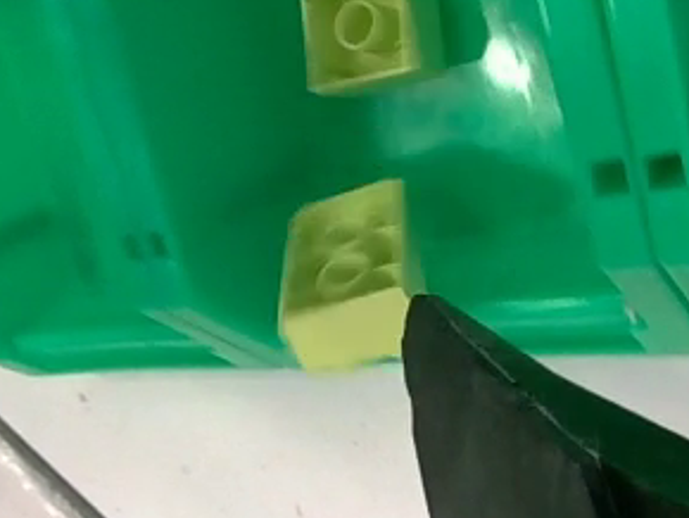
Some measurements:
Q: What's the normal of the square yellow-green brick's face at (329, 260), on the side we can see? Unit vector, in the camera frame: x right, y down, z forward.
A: x=-0.41, y=-0.70, z=-0.59
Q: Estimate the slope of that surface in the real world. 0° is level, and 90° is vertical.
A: 62°
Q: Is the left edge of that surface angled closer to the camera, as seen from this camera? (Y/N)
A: N
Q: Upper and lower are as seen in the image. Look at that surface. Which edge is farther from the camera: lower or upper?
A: upper
